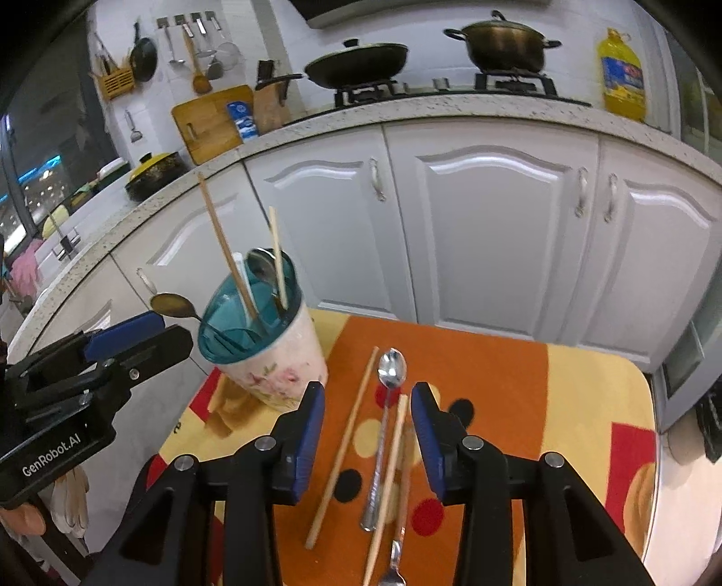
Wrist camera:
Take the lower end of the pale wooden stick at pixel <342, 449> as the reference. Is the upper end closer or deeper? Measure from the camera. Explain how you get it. Ends: upper <375, 346>; lower <308, 549>
Axis, lower to upper (right, down, forward): [0.27, -0.65, 0.71]
Result: deeper
